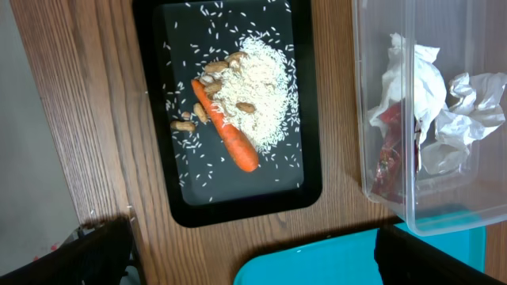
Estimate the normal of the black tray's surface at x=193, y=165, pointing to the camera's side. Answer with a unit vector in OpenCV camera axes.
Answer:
(0.17, 0.19, -0.97)
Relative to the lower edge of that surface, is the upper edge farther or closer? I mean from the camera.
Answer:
Closer.
